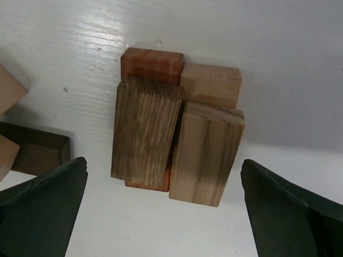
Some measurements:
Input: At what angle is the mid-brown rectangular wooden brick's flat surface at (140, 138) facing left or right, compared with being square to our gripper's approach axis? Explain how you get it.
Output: Normal (right, down, forward): [-0.14, 0.54, -0.83]
Fingers: [0.01, -0.76, 0.65]
Result: Left by 8 degrees.
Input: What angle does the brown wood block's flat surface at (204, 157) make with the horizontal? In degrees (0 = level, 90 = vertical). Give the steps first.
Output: Normal (right, down, forward): [-0.13, 0.55, -0.83]
Up: [-0.12, 0.55, -0.83]
Result: 0 degrees.
